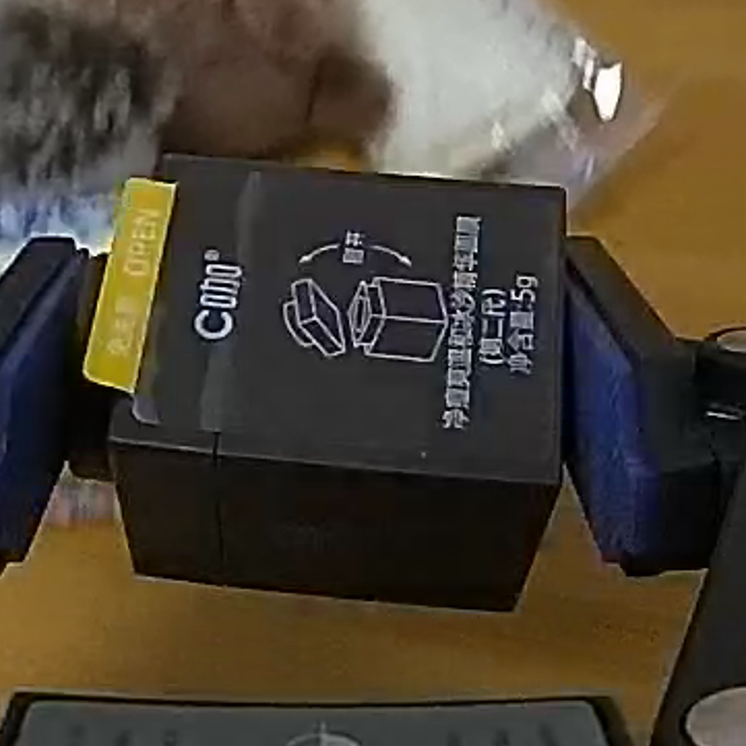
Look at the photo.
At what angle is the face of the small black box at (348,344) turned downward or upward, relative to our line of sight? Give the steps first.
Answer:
Normal (right, down, forward): (0.04, -0.48, -0.88)
Result: 30° upward
